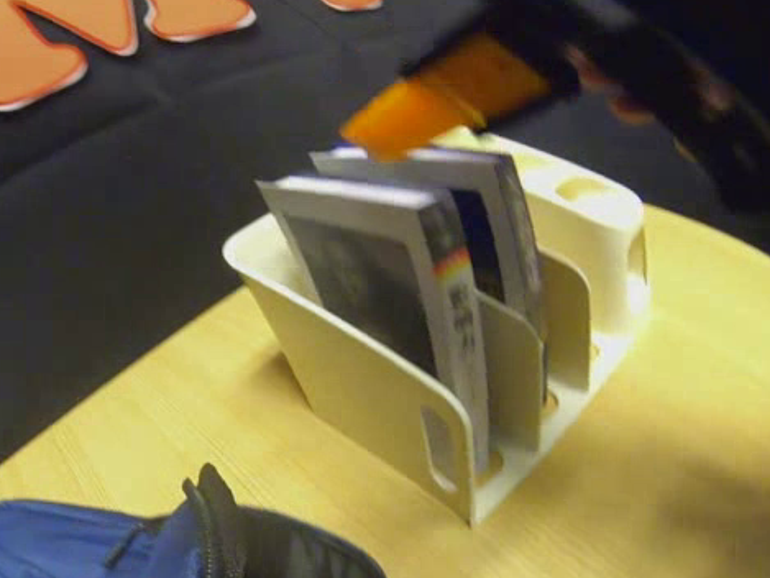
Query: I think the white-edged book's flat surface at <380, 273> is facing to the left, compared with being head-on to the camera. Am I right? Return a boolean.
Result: true
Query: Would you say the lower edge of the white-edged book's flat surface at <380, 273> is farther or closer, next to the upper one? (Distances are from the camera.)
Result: farther
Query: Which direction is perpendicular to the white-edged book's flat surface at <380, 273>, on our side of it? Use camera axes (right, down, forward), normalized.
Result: (-0.74, 0.45, -0.50)
